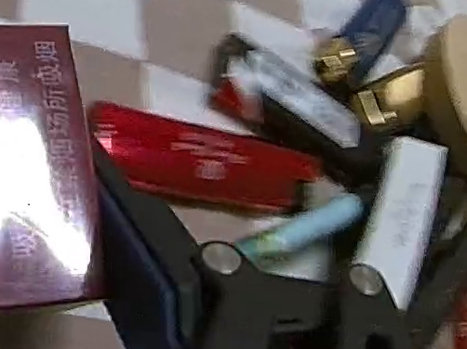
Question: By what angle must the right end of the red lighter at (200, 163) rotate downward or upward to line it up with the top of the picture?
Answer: turn it 17° up

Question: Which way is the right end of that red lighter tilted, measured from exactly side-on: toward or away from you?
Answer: away

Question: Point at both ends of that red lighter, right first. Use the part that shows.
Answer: (313, 196) and (85, 128)

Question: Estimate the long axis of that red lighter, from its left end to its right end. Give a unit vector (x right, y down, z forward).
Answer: x=0.80, y=0.25, z=0.55

